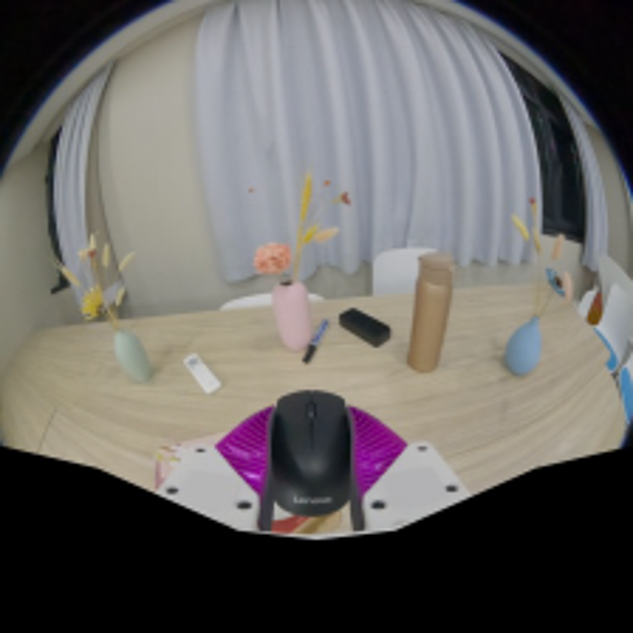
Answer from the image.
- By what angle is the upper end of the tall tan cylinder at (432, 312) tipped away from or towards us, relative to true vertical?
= 0°
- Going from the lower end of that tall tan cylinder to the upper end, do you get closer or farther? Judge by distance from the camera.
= Closer
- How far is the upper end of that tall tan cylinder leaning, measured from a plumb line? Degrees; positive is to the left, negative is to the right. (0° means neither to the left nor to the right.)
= 2
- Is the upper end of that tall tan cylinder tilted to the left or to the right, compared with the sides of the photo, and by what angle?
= To the right by 8°
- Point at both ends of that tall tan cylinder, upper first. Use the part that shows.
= (437, 252) and (421, 372)
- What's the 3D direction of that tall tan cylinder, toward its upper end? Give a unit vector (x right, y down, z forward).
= [-0.12, -0.85, -0.51]
